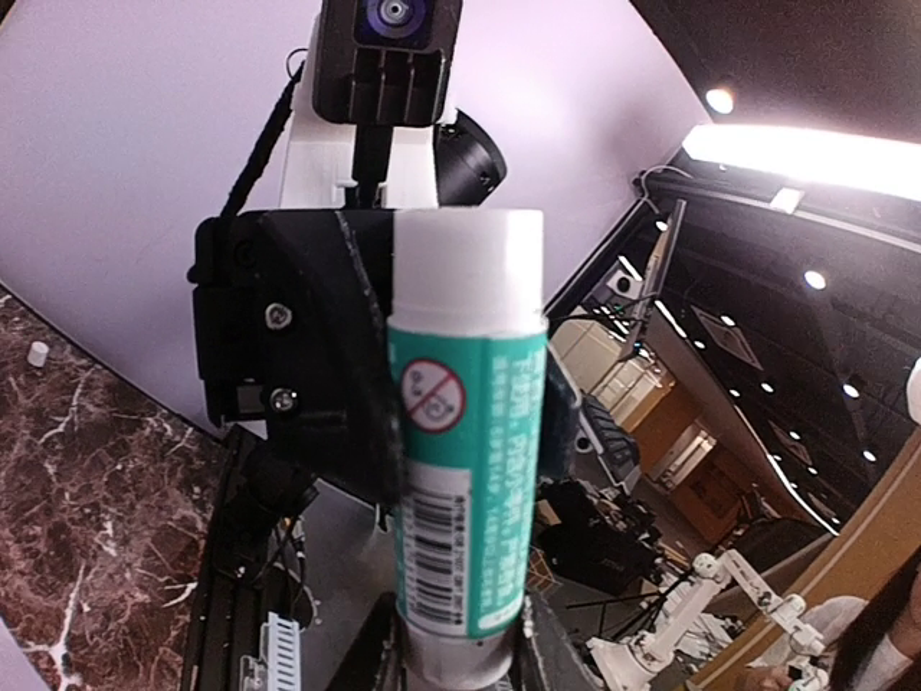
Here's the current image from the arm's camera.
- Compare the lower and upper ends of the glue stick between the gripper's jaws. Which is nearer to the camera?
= upper
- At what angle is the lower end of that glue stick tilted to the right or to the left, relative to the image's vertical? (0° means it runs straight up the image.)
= 0 deg
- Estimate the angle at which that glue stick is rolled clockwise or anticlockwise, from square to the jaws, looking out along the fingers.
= clockwise by 1 deg
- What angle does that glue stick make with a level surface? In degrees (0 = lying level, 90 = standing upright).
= 48 deg
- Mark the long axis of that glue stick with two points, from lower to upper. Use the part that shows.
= x=466, y=690 and x=466, y=209
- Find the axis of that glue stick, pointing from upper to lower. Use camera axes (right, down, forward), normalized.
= (0.01, 0.97, 0.23)
